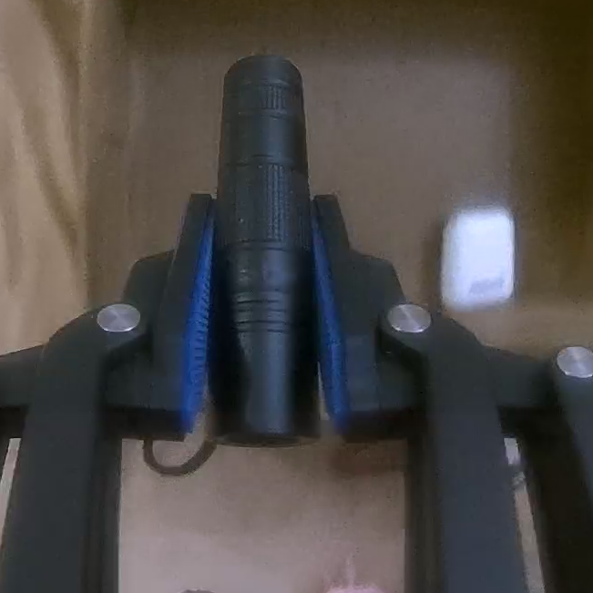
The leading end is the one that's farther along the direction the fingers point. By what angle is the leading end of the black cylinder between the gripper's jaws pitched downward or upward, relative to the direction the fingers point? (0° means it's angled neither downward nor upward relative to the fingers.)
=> Up by 34°
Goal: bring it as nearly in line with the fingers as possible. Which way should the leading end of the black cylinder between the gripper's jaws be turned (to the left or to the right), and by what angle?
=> 0°
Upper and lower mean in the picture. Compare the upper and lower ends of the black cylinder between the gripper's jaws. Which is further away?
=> Upper
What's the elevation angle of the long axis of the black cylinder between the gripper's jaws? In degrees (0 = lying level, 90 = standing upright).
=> 20°
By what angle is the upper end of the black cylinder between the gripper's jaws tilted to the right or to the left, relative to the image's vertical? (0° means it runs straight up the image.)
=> Left by 1°
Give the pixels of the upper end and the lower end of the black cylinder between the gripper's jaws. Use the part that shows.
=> (263, 56) and (266, 445)
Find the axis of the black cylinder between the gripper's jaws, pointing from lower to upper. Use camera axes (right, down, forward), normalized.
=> (-0.04, -0.96, 0.29)
